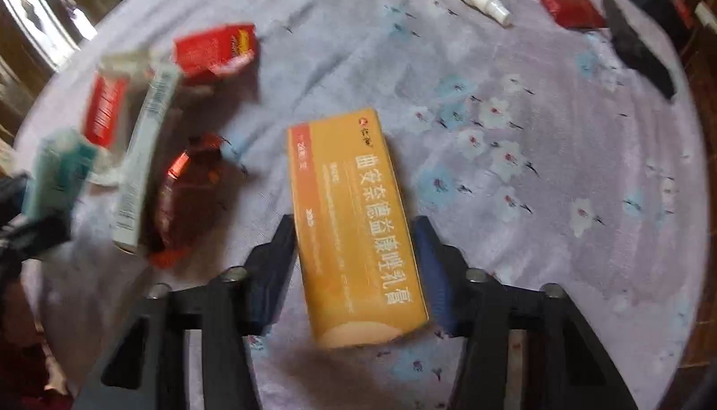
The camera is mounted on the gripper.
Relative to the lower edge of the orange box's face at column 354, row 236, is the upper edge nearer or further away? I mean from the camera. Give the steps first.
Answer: Normal (right, down, forward): [-0.03, -0.32, -0.95]
Result: further away
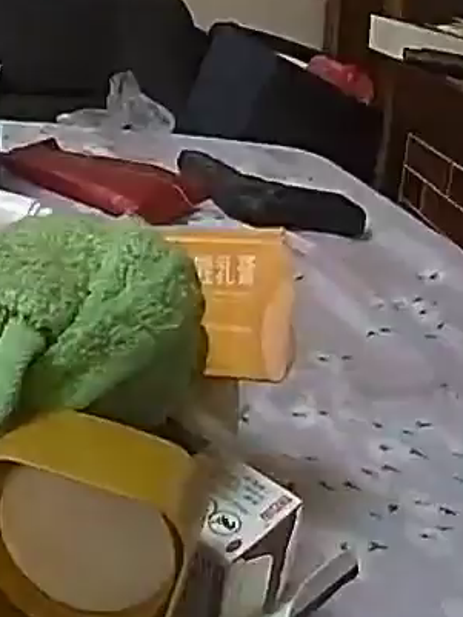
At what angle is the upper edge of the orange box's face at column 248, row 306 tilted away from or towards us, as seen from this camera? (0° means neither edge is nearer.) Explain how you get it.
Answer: Normal (right, down, forward): [-0.15, -0.12, -0.98]
Result: away from us by 7 degrees
